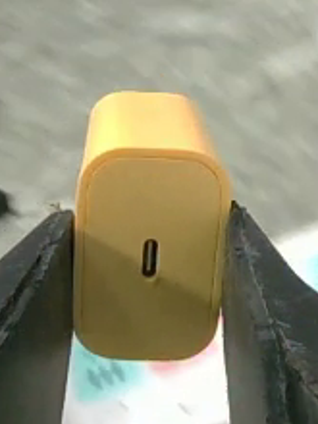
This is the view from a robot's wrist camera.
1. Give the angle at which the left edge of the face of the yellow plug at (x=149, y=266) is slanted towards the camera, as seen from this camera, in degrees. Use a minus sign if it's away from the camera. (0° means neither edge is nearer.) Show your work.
Normal (right, down, forward): (0.03, 0.31, -0.95)
Result: 1
